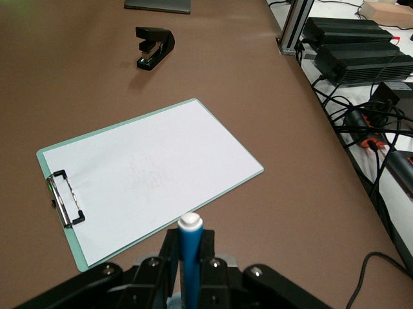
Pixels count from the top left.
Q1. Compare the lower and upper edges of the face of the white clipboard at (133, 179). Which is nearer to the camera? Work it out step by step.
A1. Normal (right, down, forward): (0.12, -0.65, -0.75)
Result: the lower edge

